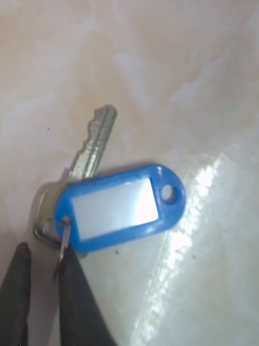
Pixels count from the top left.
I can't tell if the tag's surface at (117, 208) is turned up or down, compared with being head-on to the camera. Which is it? down
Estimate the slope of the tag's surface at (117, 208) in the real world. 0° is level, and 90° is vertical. 2 deg
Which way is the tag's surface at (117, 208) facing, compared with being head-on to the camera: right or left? right
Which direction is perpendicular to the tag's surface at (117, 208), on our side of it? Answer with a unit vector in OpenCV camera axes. (0.33, 0.09, -0.94)
